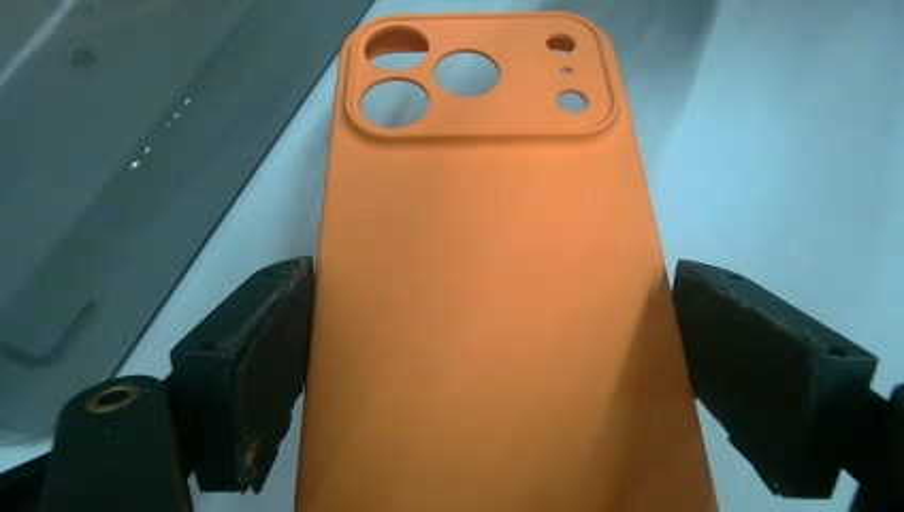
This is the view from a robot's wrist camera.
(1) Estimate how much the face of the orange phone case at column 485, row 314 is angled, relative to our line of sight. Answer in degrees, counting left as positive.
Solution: -5
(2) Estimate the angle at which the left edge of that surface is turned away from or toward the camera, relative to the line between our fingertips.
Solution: 1 deg toward the camera
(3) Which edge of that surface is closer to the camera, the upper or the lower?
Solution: the lower edge
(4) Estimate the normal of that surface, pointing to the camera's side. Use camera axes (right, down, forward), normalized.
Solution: x=0.01, y=-0.38, z=-0.92
